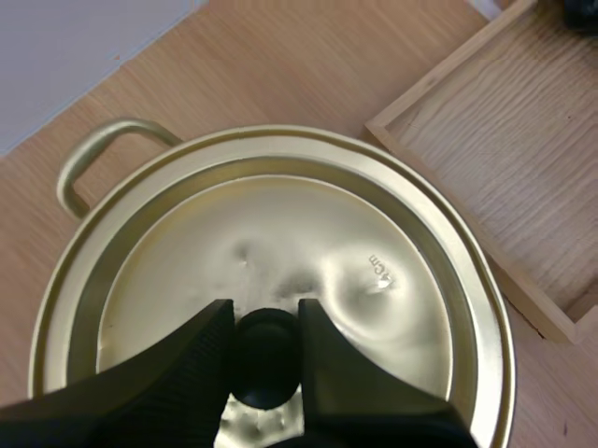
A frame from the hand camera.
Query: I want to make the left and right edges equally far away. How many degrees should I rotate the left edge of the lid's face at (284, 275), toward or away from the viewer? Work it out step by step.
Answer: Normal (right, down, forward): (-0.04, -0.11, -0.99)
Result: Turn it toward the viewer by 5°
